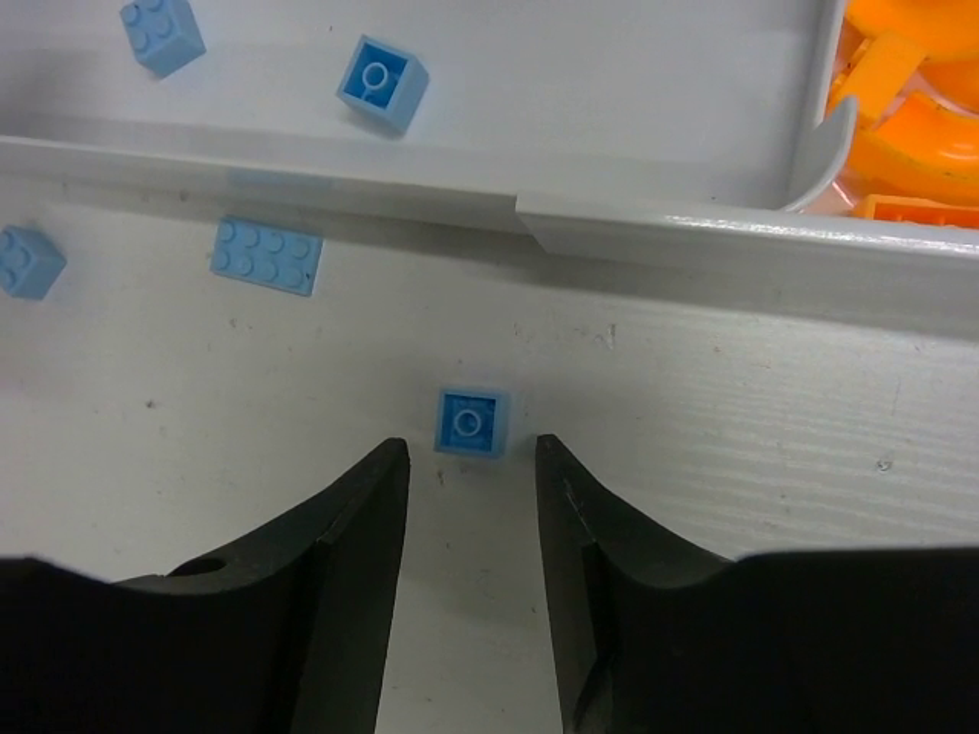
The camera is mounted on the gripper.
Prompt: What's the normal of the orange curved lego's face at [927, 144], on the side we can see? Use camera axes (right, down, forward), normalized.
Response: (-0.16, -0.06, -0.99)

